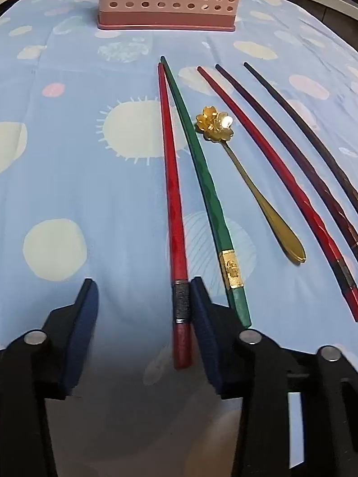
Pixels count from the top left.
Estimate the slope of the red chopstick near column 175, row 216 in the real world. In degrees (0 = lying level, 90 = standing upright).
1°
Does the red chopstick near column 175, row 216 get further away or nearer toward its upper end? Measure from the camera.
further away
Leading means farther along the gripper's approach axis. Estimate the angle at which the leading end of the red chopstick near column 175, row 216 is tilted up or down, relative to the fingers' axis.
43° up
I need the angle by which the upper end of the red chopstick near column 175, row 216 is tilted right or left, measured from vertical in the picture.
4° left
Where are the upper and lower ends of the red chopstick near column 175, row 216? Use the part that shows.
column 159, row 63 and column 183, row 369
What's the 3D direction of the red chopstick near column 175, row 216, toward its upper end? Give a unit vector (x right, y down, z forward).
(-0.07, -0.90, 0.44)
